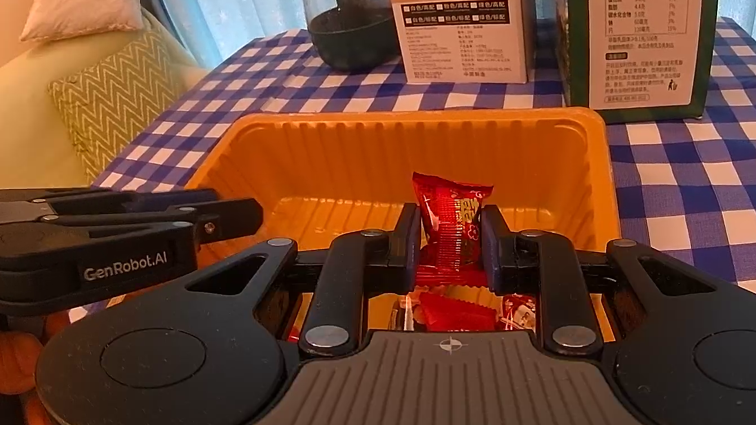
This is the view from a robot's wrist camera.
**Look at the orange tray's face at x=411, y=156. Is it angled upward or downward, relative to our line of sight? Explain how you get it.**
Normal (right, down, forward): (-0.36, 0.58, -0.74)
Result: down

